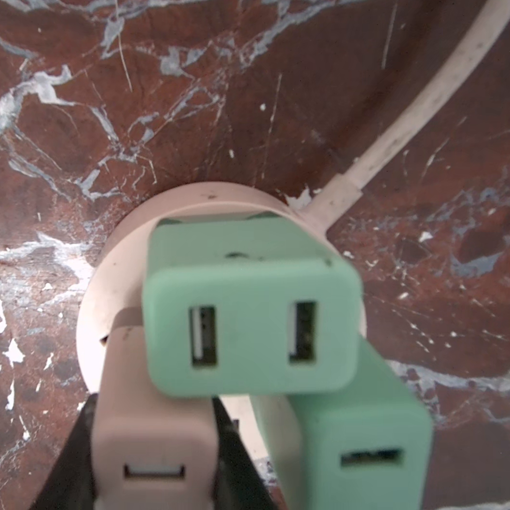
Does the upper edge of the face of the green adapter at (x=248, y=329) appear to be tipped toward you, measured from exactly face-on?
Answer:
yep
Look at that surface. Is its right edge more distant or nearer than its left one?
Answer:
more distant
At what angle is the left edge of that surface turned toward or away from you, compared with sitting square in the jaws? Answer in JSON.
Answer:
{"direction": "away", "degrees": 5}
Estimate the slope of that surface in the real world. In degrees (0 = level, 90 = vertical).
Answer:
5°
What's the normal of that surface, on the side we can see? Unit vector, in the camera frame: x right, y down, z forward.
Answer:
x=0.23, y=0.31, z=-0.92
